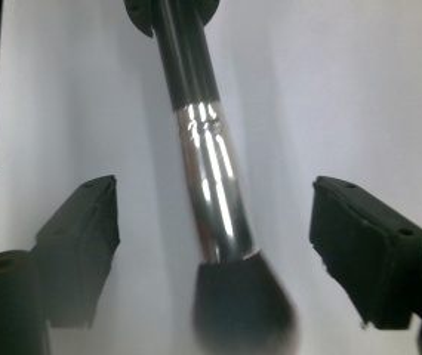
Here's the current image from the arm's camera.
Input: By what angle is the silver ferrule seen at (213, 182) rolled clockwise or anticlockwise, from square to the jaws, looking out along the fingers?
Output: Anticlockwise by 12°.
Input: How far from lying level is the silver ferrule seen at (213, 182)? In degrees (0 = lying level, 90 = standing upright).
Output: 2°.
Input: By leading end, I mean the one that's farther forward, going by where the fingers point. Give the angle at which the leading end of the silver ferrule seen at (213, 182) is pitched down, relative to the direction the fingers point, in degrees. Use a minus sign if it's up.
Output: -68
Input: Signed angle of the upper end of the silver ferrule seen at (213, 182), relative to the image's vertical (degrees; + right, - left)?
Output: -12
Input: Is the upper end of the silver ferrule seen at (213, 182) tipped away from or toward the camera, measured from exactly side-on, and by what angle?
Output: Away from the camera by 2°.
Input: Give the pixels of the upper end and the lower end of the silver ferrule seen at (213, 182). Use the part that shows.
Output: (197, 103) and (229, 261)
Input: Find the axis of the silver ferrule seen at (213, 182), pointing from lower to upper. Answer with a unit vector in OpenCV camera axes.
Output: (-0.20, -0.98, 0.04)
